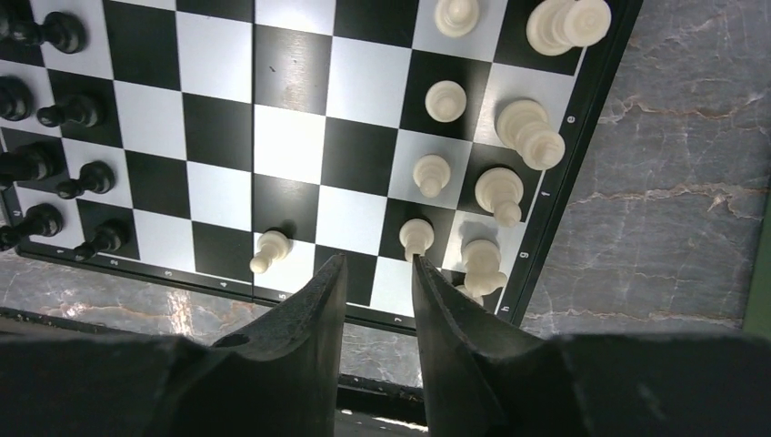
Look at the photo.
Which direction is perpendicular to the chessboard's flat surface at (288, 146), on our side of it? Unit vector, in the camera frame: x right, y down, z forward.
[-0.12, 0.42, -0.90]
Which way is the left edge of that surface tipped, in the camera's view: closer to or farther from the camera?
Farther.
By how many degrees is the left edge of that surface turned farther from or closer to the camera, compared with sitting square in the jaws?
7° farther.
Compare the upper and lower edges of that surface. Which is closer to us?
Upper.
